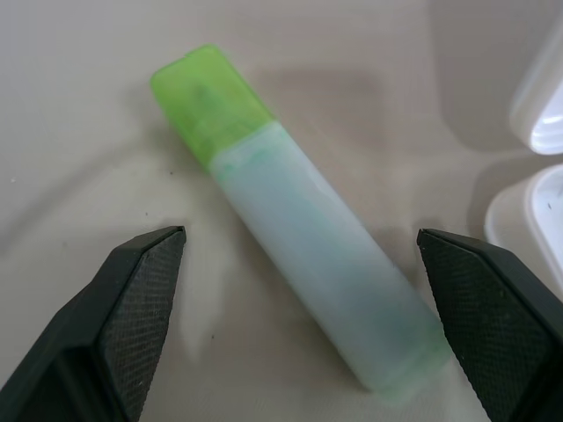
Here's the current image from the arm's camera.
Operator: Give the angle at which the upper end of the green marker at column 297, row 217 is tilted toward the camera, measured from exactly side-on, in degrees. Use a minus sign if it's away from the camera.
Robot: -13
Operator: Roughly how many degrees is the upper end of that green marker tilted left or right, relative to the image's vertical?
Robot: Left by 37°.
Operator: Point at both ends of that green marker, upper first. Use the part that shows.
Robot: column 175, row 57 and column 424, row 383
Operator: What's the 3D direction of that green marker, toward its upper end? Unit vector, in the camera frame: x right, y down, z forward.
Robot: x=-0.59, y=-0.78, z=0.21
